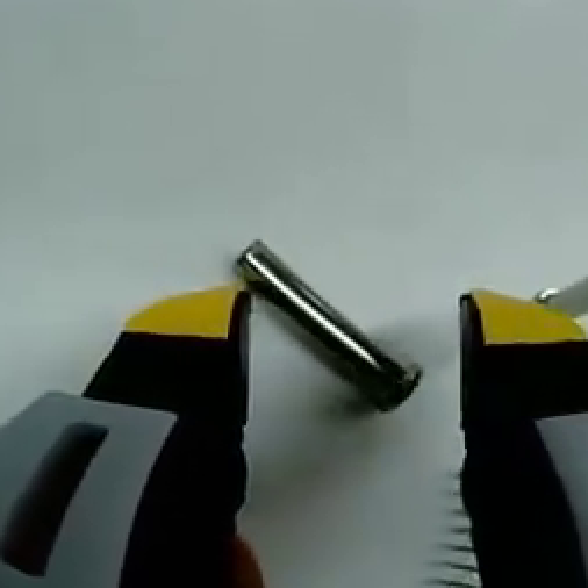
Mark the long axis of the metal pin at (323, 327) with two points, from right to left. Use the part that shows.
(406, 400) and (246, 249)
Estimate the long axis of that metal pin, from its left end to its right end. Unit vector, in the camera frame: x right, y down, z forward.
(0.69, 0.72, -0.05)
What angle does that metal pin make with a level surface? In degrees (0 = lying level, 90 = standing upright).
2°
